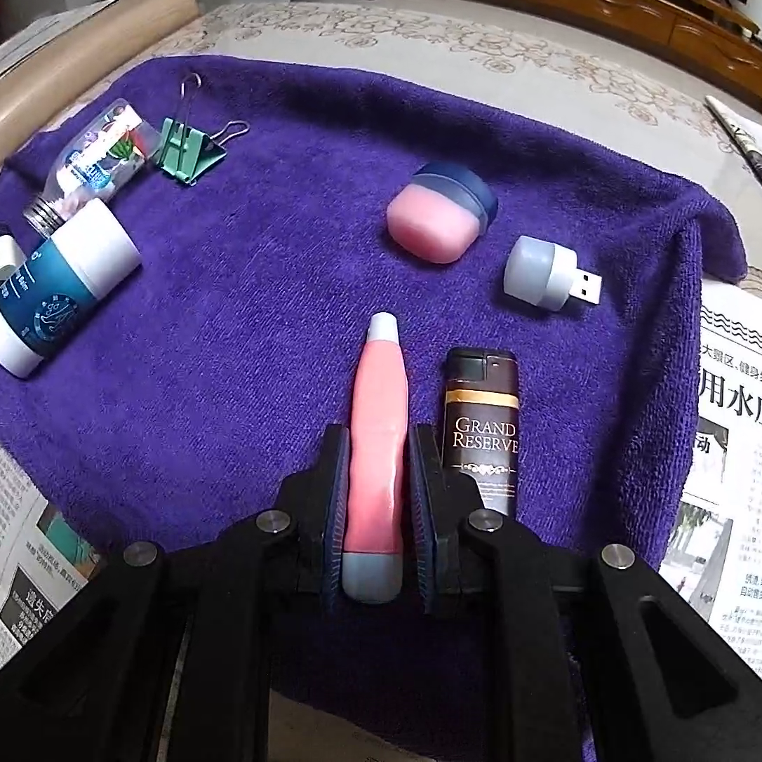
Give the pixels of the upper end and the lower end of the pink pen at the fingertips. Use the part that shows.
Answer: 384,312 and 368,603
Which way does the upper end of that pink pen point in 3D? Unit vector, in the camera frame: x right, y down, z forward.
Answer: x=0.05, y=-0.91, z=0.40
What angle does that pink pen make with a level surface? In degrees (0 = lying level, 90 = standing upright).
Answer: 1°.
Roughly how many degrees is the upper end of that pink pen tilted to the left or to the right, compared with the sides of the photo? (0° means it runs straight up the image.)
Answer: Right by 3°.
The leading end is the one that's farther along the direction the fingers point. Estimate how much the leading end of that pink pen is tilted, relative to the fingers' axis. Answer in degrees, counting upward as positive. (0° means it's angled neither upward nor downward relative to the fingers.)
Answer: 45
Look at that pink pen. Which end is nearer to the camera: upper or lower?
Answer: Lower.
